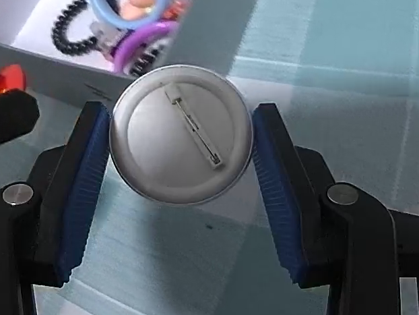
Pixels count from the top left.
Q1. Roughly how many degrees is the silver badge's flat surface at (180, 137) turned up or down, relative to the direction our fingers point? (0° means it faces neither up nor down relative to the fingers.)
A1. up by 42°

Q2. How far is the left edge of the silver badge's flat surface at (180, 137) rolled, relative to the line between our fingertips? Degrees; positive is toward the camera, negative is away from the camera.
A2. -4

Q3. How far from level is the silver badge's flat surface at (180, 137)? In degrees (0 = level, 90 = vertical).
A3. 21°

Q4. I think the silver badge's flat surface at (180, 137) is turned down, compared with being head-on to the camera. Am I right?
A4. no

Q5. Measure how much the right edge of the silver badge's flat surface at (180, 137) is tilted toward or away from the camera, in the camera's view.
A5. toward by 4°

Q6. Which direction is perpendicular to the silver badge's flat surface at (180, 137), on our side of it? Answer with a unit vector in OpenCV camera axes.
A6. [-0.01, -0.11, -0.99]

